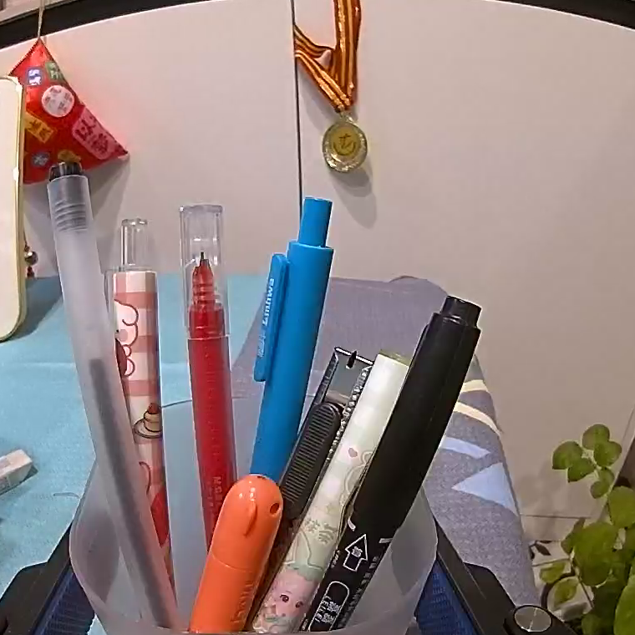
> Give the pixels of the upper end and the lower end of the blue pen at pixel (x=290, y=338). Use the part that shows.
(x=310, y=197) and (x=269, y=479)
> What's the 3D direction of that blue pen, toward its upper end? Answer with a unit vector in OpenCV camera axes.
x=0.15, y=-0.97, z=-0.16
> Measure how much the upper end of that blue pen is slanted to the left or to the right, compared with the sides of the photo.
right by 8°
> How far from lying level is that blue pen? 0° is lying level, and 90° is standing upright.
73°
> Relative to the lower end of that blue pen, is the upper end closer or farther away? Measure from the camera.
closer
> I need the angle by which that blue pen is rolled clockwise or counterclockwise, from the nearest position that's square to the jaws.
CW by 7°
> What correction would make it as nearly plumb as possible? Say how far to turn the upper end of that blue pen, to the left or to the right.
turn it left by 10°
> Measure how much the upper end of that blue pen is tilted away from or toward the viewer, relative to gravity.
away by 14°
